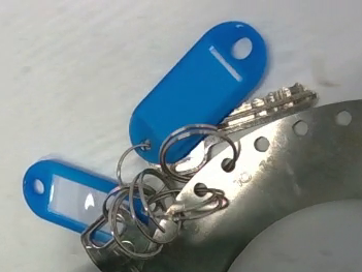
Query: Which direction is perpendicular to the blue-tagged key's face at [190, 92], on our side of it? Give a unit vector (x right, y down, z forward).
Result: [-0.30, -0.08, -0.95]
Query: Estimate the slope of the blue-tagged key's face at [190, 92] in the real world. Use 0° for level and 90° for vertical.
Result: 6 degrees
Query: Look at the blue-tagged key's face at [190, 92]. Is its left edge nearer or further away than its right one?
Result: further away
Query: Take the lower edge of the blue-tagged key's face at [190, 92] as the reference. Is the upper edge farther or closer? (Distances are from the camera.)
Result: farther
